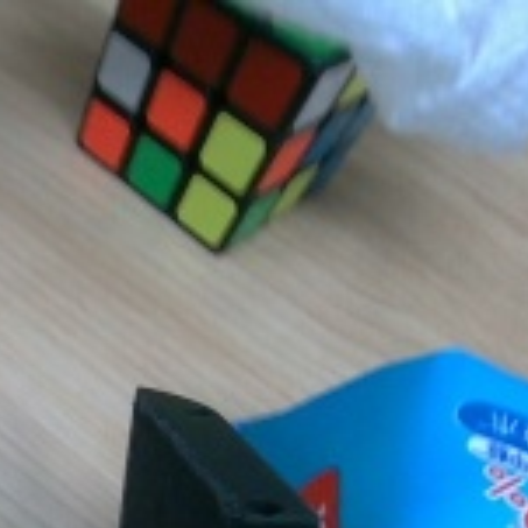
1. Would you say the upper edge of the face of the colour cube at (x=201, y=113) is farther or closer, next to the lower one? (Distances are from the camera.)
Closer
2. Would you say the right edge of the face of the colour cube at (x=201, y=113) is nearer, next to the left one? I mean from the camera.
Yes
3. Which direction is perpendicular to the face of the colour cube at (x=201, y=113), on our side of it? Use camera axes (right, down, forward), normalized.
[-0.47, 0.34, -0.81]
